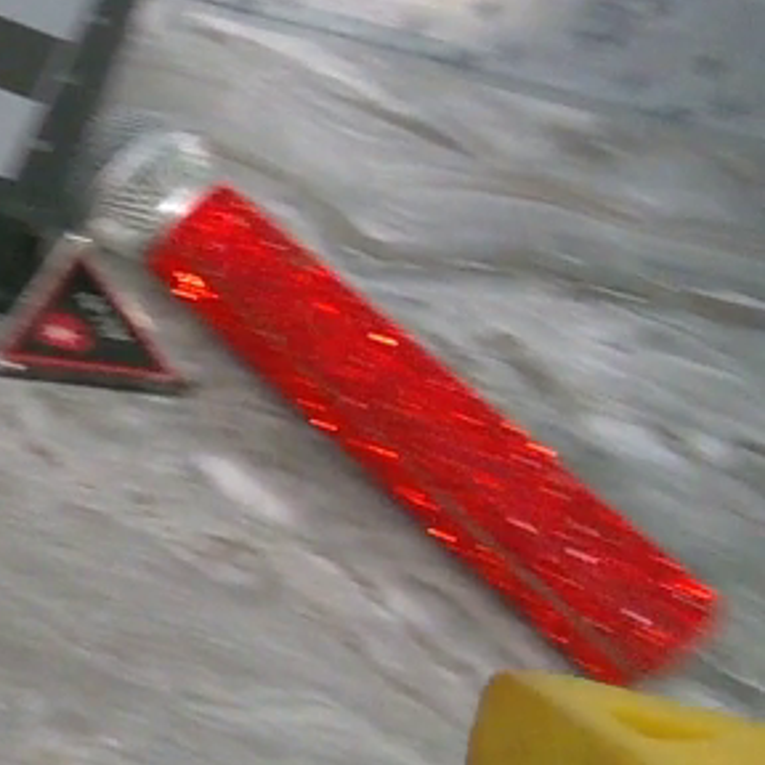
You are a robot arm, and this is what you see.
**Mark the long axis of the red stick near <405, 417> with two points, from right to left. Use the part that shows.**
<678, 659> and <179, 217>

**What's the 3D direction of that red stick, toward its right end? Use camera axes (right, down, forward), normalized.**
(0.73, 0.69, -0.02)

